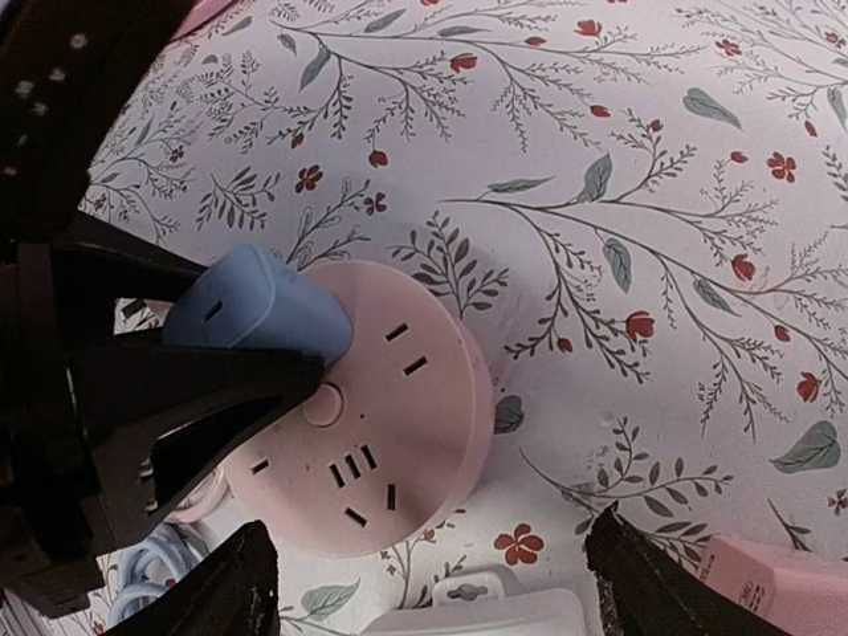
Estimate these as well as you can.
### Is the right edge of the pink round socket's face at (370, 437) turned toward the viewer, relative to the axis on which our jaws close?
Yep

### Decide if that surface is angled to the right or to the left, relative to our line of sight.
Left

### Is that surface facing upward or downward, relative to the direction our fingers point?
Up

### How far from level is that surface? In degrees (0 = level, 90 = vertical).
1 degree

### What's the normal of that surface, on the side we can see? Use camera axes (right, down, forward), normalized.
(-0.29, -0.27, -0.92)

